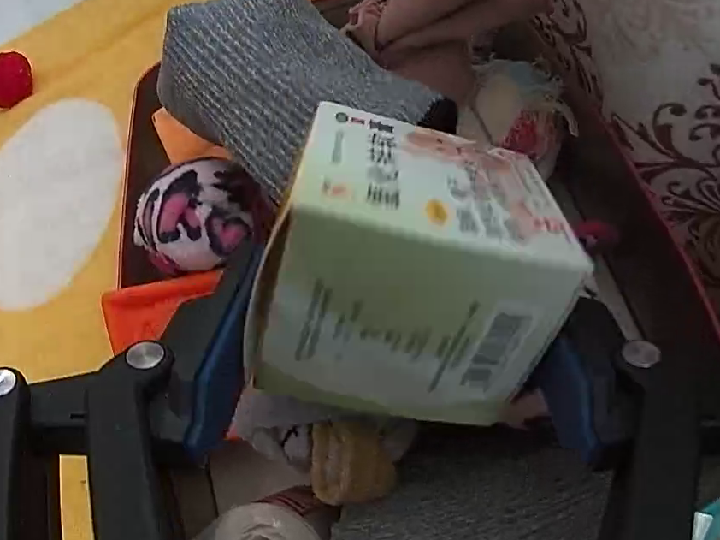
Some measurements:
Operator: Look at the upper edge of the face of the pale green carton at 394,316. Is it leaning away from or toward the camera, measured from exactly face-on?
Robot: Toward the camera.
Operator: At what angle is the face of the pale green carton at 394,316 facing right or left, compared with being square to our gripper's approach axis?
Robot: 0 degrees.
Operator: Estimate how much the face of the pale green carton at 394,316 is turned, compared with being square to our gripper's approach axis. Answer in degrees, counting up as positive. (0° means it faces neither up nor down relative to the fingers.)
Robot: -3
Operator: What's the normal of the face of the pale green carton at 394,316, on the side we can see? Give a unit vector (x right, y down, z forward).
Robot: x=-0.05, y=0.57, z=-0.82
